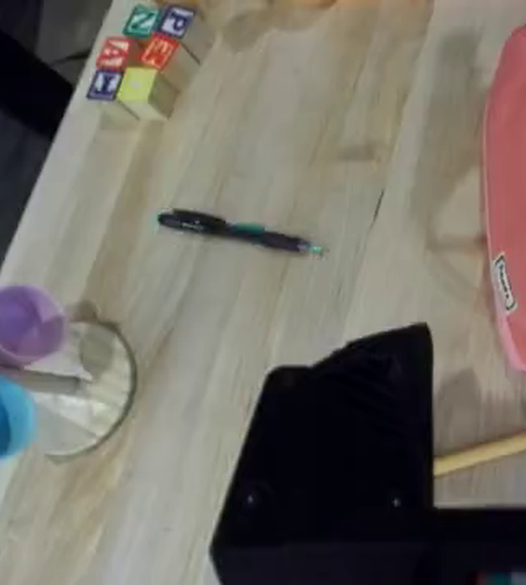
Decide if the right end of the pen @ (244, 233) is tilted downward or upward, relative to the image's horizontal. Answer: down
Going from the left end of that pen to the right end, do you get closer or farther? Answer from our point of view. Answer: closer
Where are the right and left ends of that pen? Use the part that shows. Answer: (323, 250) and (158, 213)
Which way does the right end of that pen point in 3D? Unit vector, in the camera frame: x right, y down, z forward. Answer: [0.84, 0.22, -0.50]
